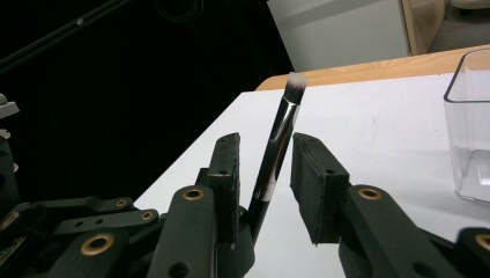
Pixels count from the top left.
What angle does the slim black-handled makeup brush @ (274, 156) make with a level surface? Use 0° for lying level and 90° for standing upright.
48 degrees
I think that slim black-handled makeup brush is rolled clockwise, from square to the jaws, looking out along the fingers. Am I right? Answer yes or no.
yes
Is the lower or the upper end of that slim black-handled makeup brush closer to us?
upper
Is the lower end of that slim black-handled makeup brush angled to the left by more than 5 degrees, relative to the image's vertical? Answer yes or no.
yes
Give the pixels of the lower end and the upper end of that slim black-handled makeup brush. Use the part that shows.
(248, 240) and (299, 74)
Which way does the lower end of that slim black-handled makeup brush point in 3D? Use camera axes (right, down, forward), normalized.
(-0.22, 0.89, 0.41)
